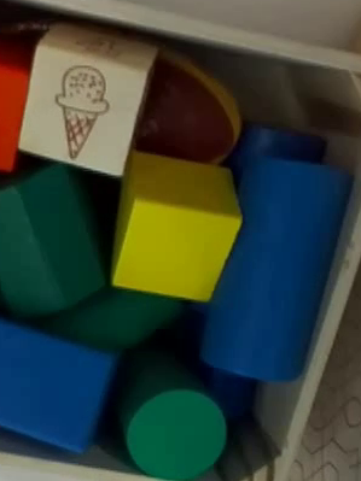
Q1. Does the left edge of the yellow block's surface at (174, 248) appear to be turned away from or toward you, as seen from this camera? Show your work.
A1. Normal (right, down, forward): [0.16, 0.47, -0.87]
Result: Toward.

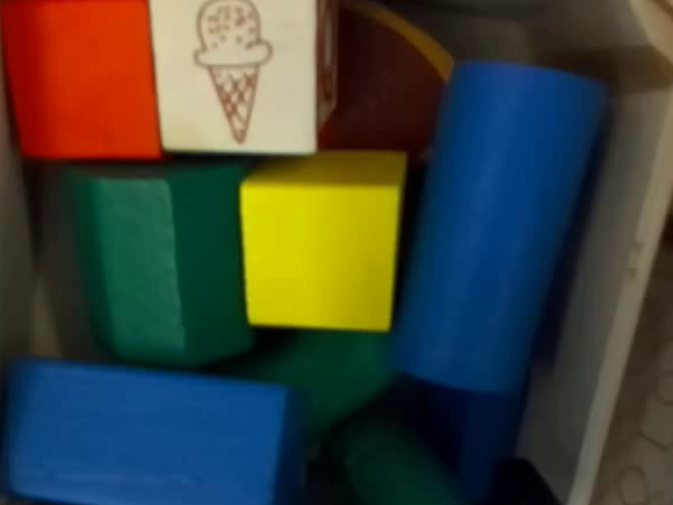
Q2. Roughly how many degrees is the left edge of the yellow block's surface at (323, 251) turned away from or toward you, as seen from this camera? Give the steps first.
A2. Normal (right, down, forward): [-0.17, 0.30, -0.94]
Result: 11° away.

